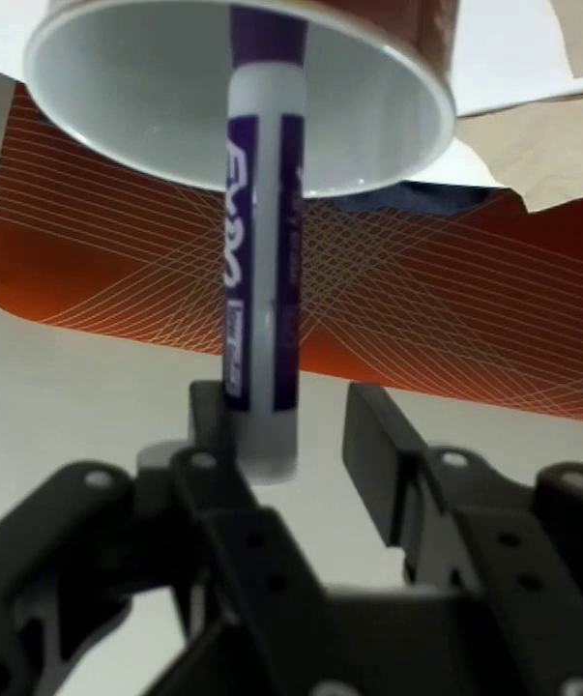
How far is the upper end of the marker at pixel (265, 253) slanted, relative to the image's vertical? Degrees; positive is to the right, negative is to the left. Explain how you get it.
Ends: upper (270, 2); lower (260, 483)
Result: 1
